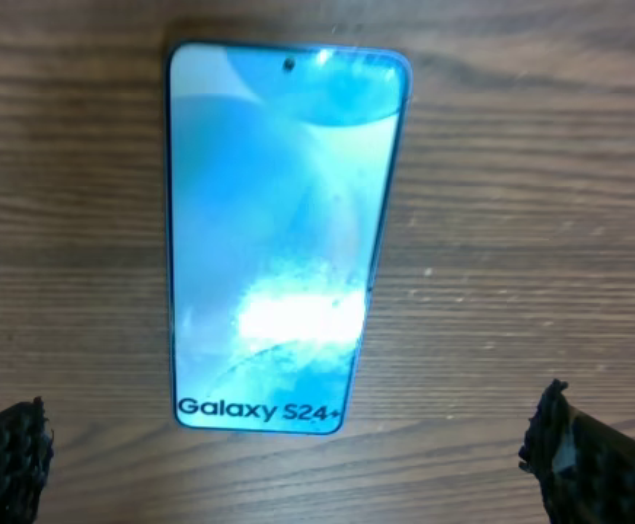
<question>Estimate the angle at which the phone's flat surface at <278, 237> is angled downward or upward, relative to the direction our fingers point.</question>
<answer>1 deg down</answer>
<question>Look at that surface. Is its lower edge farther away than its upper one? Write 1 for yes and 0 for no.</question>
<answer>1</answer>
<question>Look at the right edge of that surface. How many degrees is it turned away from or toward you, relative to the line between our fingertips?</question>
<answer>1 deg away</answer>
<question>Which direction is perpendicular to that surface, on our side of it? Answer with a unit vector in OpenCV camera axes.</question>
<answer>(0.09, 0.45, -0.89)</answer>
